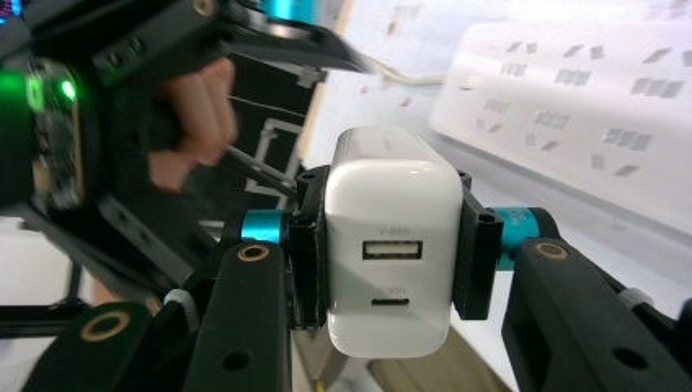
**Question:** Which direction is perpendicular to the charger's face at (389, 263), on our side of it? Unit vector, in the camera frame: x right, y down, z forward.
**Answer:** (-0.02, 0.29, -0.96)

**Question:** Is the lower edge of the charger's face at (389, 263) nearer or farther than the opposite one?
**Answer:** Farther

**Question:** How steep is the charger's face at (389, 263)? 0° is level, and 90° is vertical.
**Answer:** 63 deg

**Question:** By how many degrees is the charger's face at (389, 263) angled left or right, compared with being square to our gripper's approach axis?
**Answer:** 1 deg left

